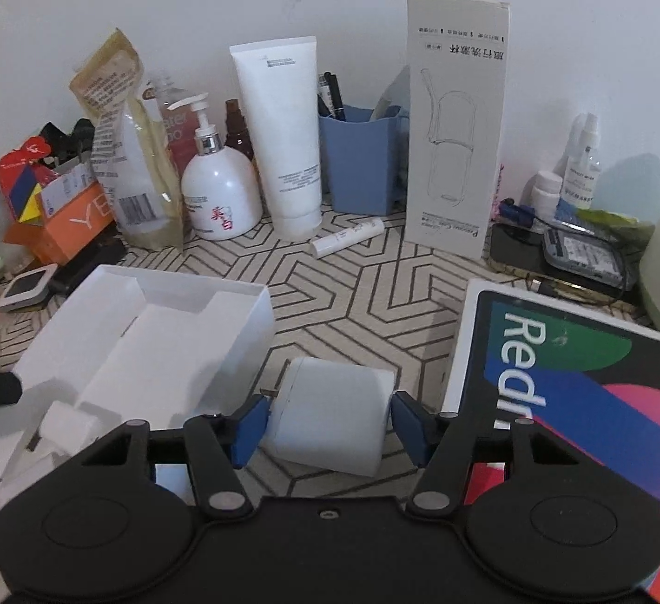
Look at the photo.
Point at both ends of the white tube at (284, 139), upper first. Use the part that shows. (273, 39) and (296, 241)
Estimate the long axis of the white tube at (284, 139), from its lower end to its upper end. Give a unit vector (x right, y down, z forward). (-0.06, -0.78, -0.62)
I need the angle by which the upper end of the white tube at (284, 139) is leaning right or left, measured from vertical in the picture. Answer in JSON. {"direction": "left", "degrees": 7}
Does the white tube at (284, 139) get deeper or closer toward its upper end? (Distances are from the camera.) closer
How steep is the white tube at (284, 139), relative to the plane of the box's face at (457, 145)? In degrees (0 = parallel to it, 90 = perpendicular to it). 5°
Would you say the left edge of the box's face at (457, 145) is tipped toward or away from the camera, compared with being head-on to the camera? away
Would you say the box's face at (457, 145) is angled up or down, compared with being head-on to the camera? down
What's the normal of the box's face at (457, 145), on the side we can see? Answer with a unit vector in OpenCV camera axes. (-0.49, 0.62, -0.61)
